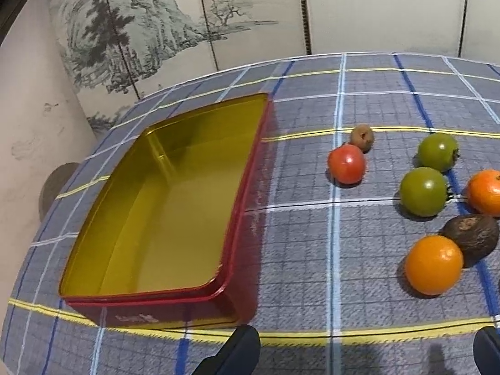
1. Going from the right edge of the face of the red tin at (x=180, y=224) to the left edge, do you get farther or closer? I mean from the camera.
farther
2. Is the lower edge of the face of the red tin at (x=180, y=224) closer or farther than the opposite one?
closer
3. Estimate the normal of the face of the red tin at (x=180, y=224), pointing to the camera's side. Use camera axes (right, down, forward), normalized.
[-0.30, -0.73, -0.62]
